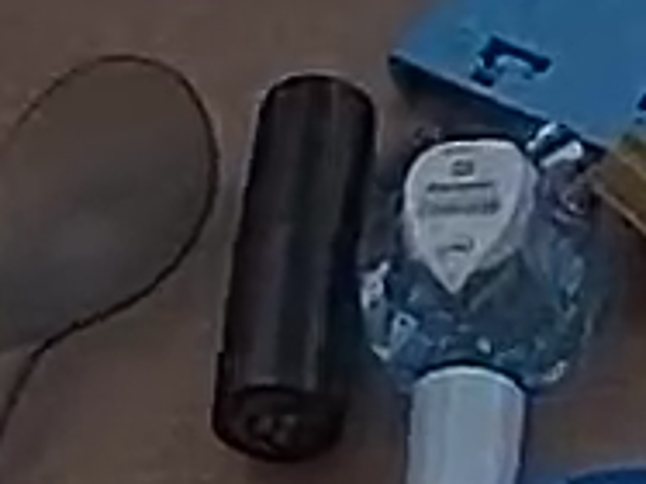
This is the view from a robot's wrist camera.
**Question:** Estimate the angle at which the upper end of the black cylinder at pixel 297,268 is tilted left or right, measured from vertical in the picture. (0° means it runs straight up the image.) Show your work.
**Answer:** Ends: upper 325,73; lower 273,463
Result: Right by 8 degrees.

